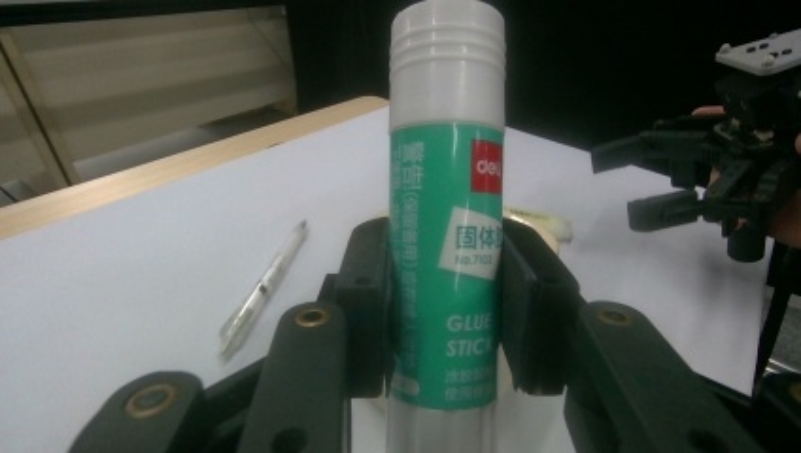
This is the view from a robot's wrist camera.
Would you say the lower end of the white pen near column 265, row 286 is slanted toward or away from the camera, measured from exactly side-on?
Toward

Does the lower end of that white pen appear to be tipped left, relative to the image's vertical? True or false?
True

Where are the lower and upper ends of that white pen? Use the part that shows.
column 219, row 357 and column 307, row 223

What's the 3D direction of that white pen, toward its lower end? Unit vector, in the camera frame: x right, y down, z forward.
(-0.19, 0.57, -0.80)

